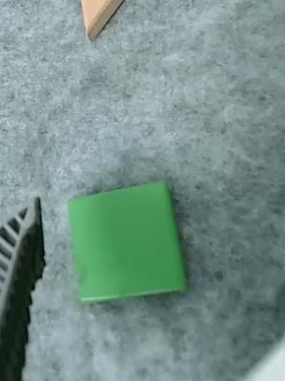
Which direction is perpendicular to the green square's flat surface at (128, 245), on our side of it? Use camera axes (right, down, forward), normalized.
x=-0.18, y=-0.14, z=-0.97
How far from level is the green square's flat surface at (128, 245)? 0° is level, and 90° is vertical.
2 degrees
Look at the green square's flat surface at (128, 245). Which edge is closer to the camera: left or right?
Right
